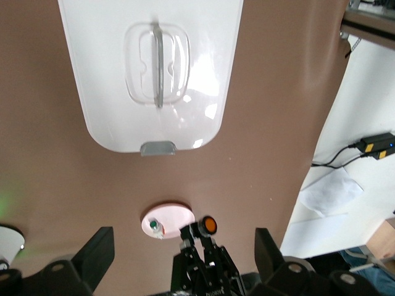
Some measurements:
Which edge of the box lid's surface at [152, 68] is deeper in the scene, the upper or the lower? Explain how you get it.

Normal (right, down, forward): [0.19, 0.61, -0.77]
Result: the lower edge

